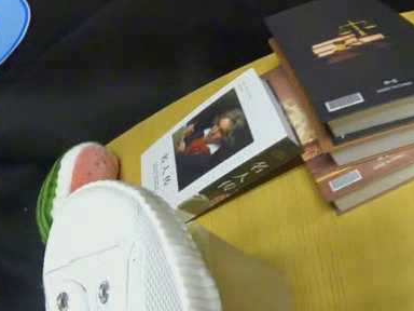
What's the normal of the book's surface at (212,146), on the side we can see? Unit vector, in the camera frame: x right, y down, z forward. [-0.72, -0.43, -0.55]
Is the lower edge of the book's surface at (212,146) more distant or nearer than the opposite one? Nearer.
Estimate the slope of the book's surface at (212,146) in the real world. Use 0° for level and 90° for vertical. 8°.
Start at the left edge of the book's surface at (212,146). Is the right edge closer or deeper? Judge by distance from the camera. Closer.
